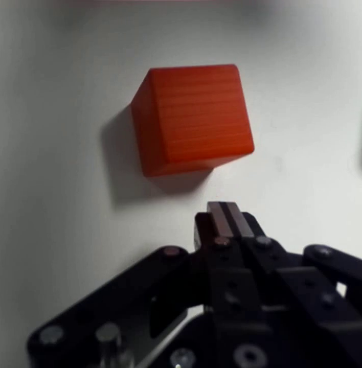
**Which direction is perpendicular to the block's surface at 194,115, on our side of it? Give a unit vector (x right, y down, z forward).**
x=0.31, y=-0.12, z=-0.94

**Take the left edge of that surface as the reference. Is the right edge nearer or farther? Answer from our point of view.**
Farther.

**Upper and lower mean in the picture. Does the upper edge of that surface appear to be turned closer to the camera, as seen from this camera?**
Nope.

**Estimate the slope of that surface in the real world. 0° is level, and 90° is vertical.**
2°.

